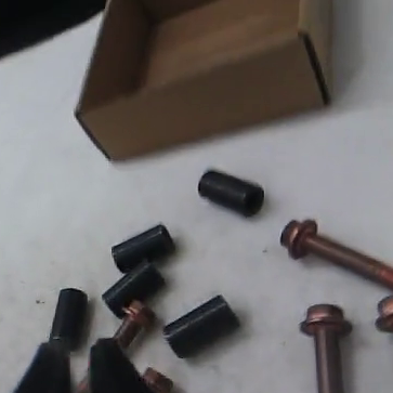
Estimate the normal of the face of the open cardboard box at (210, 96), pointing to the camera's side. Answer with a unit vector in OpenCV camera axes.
x=-0.13, y=0.74, z=-0.66

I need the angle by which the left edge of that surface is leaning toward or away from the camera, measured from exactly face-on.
away from the camera by 7°

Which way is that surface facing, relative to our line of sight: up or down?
down

